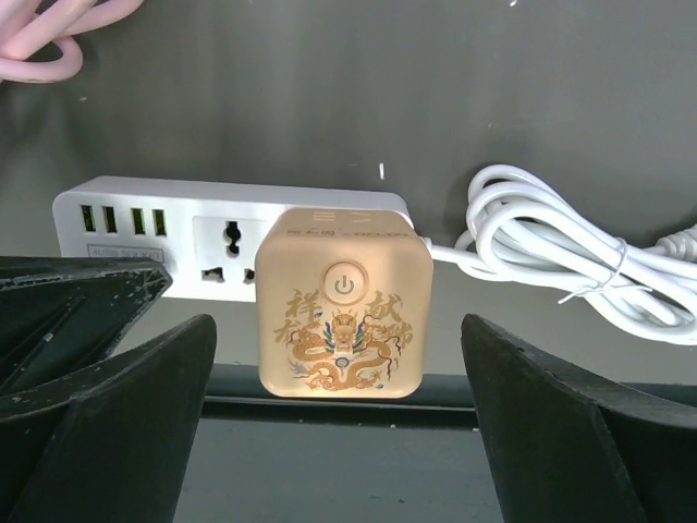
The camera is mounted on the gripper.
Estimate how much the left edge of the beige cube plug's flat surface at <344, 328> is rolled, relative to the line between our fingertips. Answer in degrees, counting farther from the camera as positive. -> 0
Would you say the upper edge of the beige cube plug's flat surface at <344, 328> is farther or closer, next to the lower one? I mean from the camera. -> Closer
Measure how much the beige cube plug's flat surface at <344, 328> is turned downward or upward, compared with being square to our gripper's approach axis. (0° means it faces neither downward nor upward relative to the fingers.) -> 33° up
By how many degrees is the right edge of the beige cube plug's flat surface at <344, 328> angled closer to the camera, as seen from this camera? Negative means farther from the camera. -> 0
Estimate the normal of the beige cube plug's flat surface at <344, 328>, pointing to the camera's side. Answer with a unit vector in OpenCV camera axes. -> [0.00, 0.29, -0.96]
